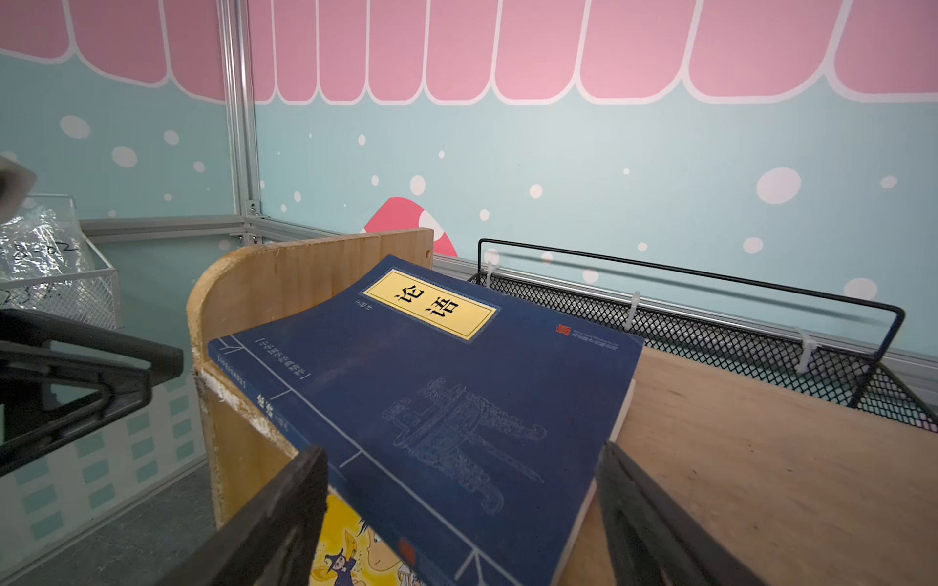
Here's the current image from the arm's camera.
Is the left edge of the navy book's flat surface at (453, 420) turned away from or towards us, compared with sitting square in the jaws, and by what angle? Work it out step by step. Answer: Normal (right, down, forward): x=0.01, y=-0.89, z=-0.45
Line between the fingertips: x=1.00, y=0.00, z=0.04
Result: 0°
